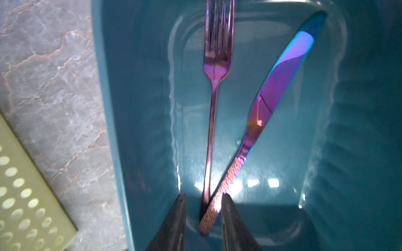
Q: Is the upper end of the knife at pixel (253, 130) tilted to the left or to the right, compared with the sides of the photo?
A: to the right
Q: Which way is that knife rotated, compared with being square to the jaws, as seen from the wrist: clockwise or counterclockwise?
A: clockwise
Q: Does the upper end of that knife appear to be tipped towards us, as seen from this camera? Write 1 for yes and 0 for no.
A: 1
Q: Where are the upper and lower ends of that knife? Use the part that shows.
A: (315, 9) and (201, 233)
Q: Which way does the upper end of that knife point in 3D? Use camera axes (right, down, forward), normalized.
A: [0.37, -0.88, -0.30]
